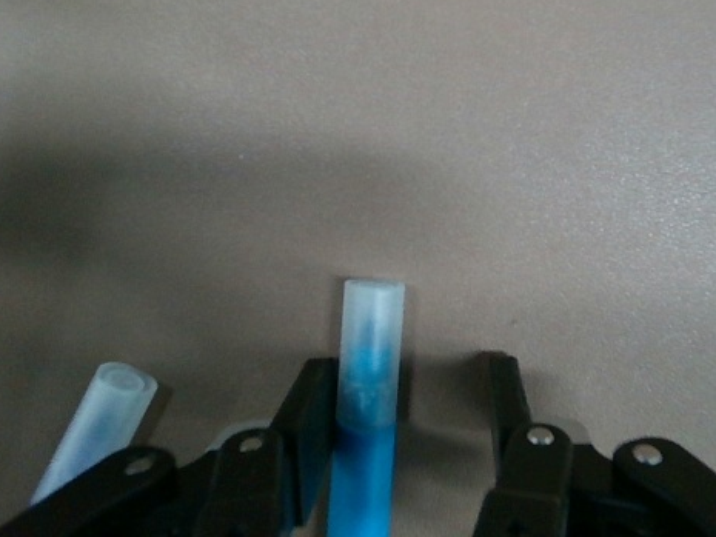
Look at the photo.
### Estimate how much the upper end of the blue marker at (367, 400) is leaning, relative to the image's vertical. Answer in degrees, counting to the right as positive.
4

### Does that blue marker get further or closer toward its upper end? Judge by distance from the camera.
closer

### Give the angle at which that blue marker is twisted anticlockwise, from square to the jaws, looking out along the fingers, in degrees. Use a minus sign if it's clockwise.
-4

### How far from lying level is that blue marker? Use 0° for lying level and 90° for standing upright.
3 degrees

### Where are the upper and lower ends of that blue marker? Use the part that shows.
(374, 281) and (358, 536)

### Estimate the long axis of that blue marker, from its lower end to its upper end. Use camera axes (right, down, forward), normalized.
(0.06, -1.00, -0.07)

